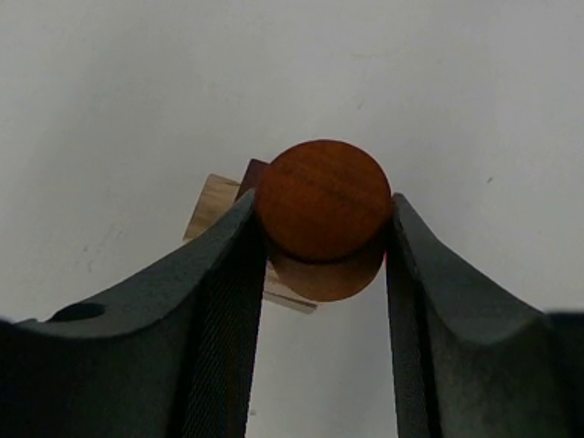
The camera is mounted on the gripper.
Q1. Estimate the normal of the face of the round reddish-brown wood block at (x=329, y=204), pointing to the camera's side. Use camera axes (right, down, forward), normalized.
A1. x=-0.01, y=-0.46, z=-0.89

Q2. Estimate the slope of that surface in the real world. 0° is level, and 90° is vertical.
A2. 14°

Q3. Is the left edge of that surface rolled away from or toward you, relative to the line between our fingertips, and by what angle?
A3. 4° toward me

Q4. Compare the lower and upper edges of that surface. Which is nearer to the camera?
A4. The lower edge

